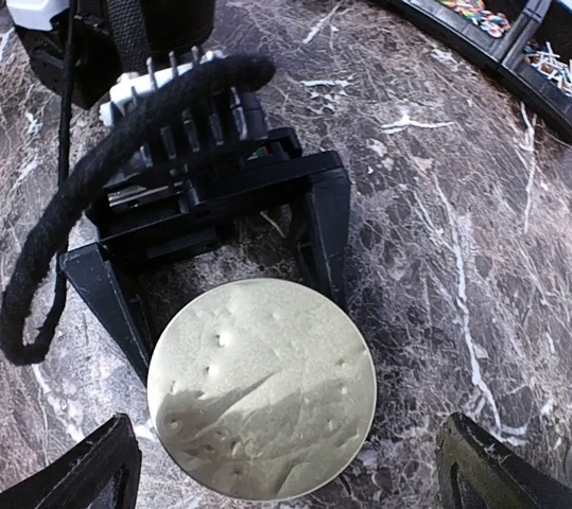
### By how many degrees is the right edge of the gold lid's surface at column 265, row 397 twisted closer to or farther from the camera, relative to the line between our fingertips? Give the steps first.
Normal (right, down, forward): x=0.11, y=-0.39, z=-0.91
Line between the fingertips: x=1.00, y=-0.01, z=-0.01
Result: farther by 7°

